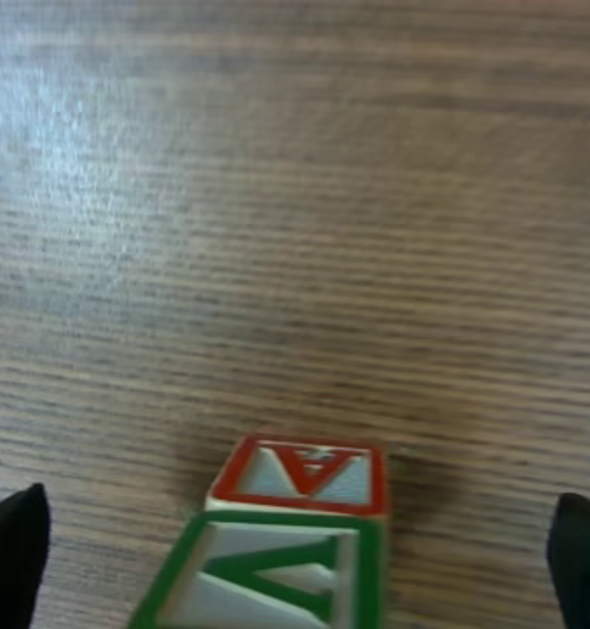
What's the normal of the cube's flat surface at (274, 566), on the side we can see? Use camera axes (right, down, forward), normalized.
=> [-0.02, -0.96, -0.29]
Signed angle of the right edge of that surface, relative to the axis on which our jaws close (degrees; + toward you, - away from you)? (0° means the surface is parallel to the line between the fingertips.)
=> 2
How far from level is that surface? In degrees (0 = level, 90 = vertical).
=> 82°
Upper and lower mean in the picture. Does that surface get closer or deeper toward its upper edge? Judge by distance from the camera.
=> Deeper
